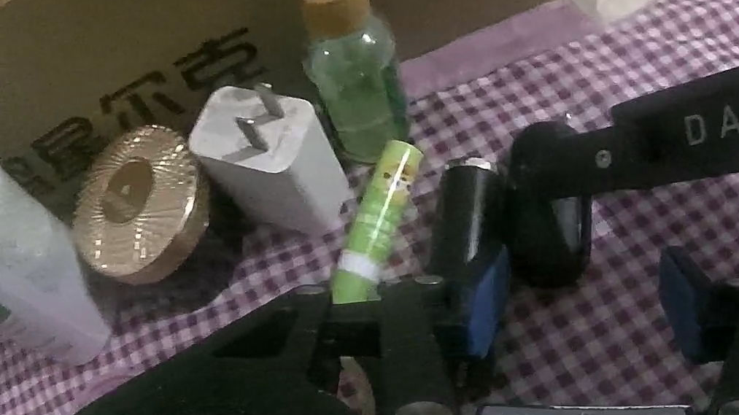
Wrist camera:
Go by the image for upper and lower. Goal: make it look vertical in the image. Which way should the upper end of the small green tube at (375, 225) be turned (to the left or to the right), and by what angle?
Turn it 19 deg left
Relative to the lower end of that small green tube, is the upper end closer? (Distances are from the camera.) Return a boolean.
False
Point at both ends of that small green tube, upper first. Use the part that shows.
(405, 142) and (348, 309)
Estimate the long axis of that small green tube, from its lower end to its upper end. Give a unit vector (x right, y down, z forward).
(0.34, -0.89, 0.31)
